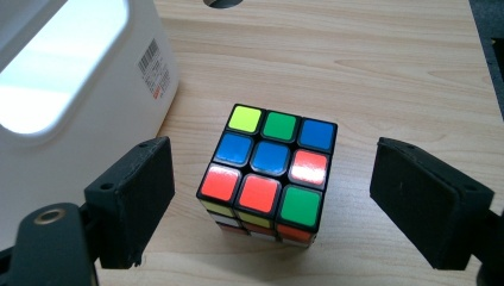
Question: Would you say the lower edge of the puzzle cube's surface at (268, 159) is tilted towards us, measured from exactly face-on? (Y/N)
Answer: Y

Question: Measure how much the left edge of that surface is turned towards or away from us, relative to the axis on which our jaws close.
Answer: 5 degrees away

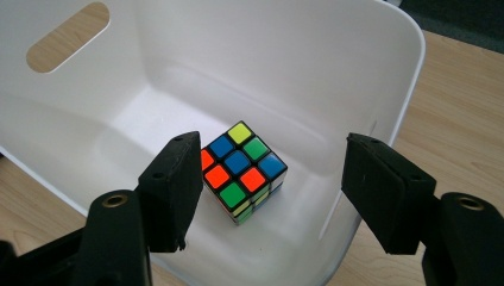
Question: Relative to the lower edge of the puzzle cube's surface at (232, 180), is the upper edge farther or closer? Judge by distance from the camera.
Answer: farther

